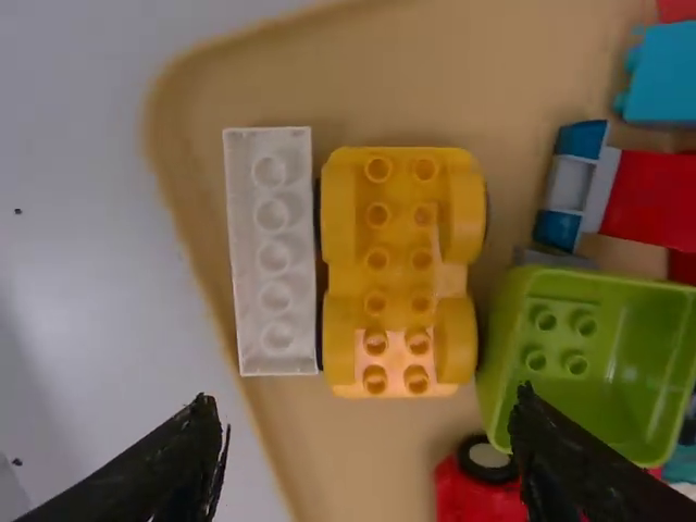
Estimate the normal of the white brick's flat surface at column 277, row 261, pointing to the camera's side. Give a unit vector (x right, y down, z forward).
[-0.08, 0.17, -0.98]
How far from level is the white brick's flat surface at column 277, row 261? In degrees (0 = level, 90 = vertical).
4°
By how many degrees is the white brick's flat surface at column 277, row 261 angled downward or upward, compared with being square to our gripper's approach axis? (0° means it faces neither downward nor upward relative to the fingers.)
16° upward
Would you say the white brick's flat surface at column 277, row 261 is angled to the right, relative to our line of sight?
No
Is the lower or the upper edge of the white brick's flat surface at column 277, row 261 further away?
The lower edge
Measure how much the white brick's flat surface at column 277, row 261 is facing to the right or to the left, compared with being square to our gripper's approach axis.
3° to the left
